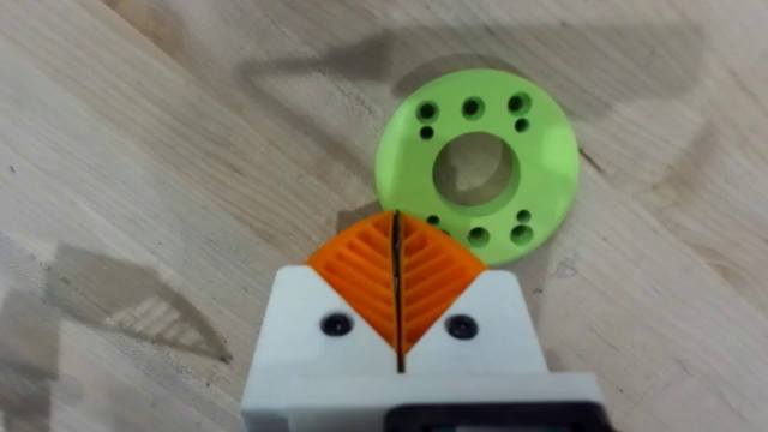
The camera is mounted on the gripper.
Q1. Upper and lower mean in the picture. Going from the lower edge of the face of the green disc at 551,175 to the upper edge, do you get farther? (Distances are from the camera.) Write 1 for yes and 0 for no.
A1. 0

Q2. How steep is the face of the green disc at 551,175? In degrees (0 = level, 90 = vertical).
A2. 1 deg

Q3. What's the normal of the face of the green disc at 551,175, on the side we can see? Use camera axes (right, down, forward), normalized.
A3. (-0.08, 0.29, -0.95)

